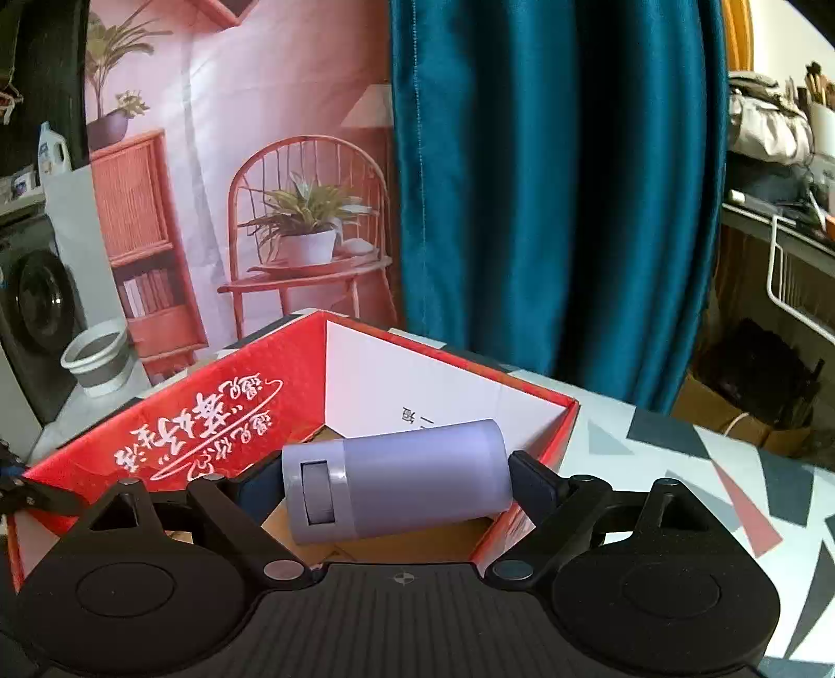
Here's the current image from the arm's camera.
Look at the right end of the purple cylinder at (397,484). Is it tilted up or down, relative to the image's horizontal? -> Up.
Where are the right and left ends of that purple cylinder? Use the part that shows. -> (508,462) and (286,498)
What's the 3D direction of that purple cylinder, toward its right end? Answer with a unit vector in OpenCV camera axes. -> [0.98, -0.12, 0.17]
